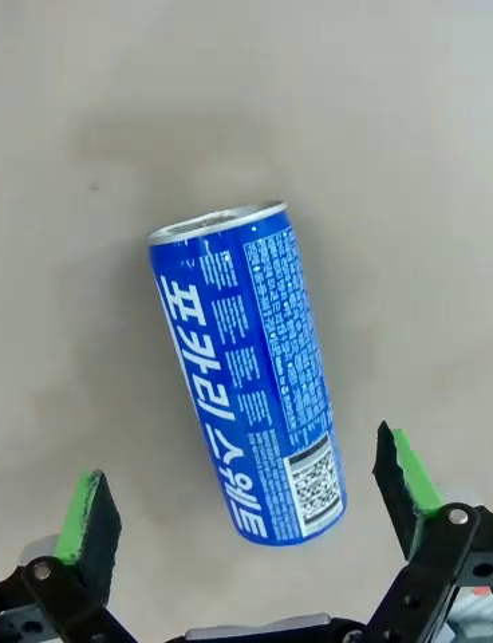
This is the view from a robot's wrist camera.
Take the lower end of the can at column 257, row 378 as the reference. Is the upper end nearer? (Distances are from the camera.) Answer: yes
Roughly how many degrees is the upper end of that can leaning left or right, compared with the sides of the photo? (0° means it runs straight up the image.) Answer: left by 14°
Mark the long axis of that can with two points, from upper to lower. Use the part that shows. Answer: column 215, row 212 and column 296, row 544
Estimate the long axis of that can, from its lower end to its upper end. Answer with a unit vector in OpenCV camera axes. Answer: (-0.23, -0.93, -0.29)
